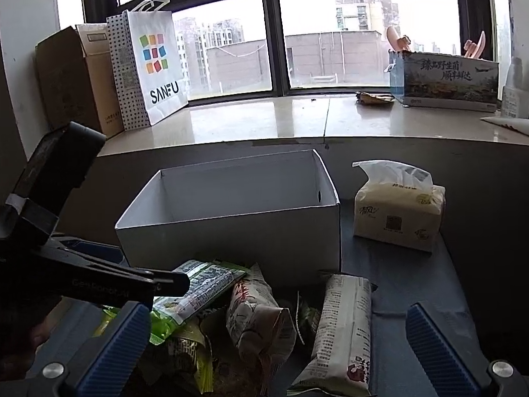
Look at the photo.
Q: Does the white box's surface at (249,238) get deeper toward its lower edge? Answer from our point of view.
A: Yes
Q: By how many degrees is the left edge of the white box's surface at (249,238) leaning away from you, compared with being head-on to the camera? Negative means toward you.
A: 3
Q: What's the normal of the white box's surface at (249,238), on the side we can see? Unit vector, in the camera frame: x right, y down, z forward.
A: [0.00, 0.44, -0.90]
